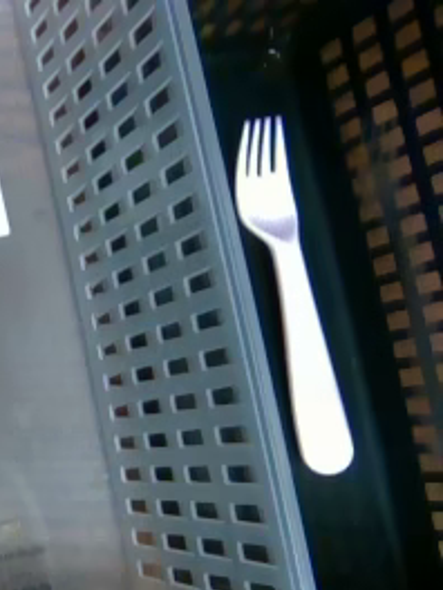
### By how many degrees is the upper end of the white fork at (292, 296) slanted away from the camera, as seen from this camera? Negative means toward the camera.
4

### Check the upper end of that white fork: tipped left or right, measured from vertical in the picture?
left

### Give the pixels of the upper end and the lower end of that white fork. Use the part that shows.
(249, 122) and (336, 474)

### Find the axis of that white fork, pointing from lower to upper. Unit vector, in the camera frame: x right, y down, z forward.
[-0.23, -0.97, 0.09]

